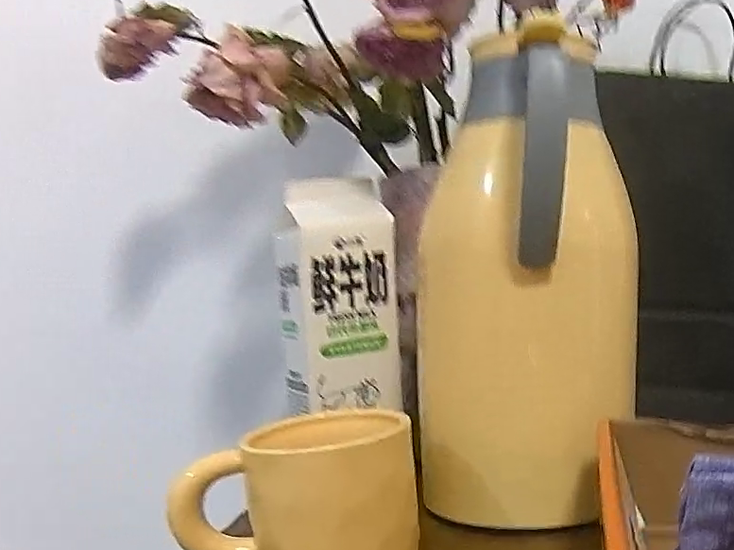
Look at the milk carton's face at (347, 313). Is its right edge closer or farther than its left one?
farther
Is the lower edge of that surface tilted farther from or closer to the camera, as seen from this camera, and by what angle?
0°
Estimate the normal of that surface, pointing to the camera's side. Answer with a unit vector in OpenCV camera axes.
(0.31, -0.05, -0.95)
